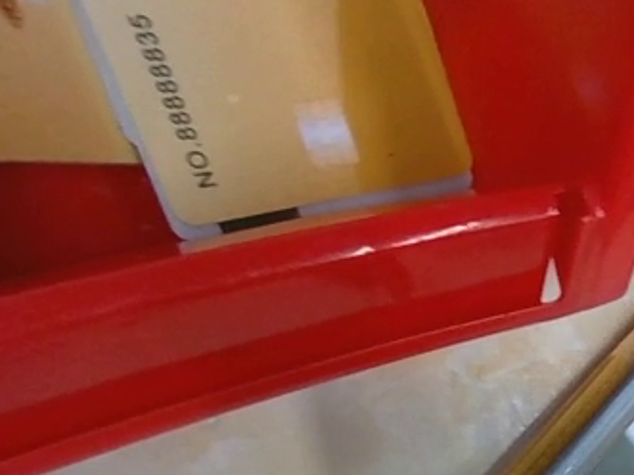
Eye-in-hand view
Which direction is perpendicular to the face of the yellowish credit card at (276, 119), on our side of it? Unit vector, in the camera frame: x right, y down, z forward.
[0.21, -0.23, -0.95]

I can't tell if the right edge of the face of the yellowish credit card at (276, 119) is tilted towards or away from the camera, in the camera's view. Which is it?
Away

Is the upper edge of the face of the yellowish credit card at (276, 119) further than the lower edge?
Yes

